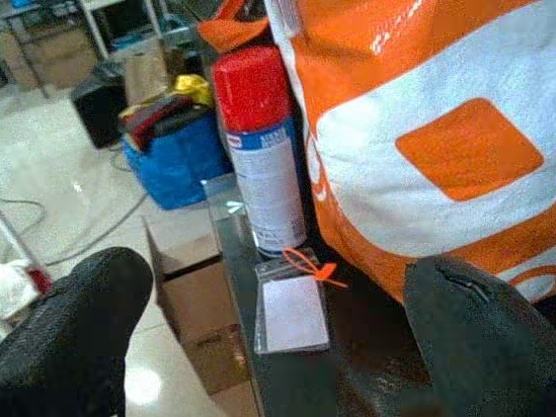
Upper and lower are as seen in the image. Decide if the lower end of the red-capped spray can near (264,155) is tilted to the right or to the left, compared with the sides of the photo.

Right

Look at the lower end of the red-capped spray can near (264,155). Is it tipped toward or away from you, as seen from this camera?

Away

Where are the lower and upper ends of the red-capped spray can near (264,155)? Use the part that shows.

(283,253) and (243,49)

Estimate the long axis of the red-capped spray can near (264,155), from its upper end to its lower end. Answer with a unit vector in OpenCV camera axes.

[0.15, 0.80, 0.58]

